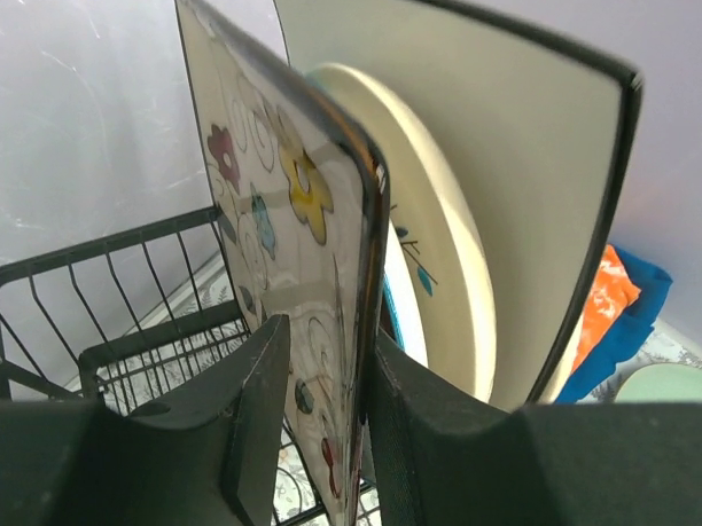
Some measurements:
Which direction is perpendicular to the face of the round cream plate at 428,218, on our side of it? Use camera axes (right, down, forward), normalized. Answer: x=-0.86, y=0.26, z=-0.43
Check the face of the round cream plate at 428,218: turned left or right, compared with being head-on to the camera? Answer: left
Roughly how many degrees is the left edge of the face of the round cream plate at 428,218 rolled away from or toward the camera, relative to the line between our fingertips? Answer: away by 62 degrees
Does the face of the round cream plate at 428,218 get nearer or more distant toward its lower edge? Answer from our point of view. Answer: more distant
